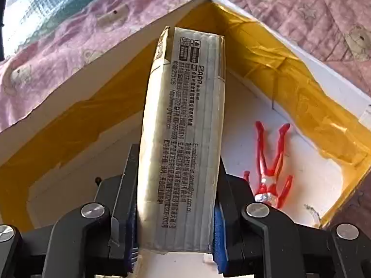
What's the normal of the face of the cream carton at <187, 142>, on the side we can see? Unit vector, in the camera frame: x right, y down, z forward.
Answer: (0.19, -0.17, -0.97)
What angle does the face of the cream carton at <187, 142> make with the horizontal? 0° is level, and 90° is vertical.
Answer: 25°
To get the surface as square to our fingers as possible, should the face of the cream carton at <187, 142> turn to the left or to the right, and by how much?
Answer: turn it to the left by 10°
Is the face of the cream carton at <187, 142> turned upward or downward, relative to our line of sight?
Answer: upward
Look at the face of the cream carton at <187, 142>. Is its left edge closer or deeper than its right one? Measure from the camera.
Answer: closer
